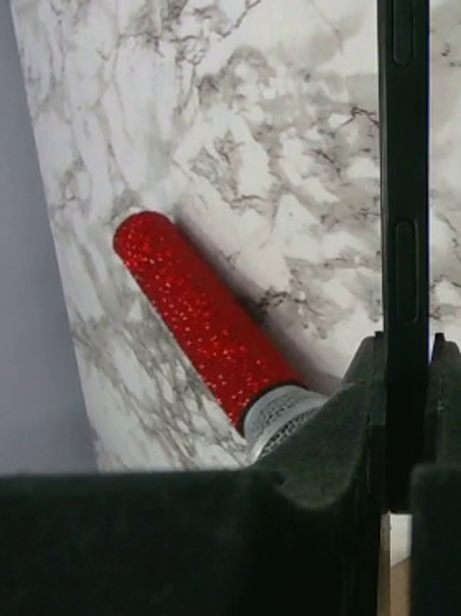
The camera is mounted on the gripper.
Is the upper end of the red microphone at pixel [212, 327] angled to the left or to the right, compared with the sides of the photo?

to the left

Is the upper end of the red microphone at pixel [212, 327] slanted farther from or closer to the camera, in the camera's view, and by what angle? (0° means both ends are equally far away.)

49 degrees farther from the camera

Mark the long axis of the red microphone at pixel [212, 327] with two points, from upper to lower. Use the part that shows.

[133, 214] and [289, 435]

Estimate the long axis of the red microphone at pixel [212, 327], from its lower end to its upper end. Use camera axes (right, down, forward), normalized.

x=-0.40, y=-0.55, z=0.73

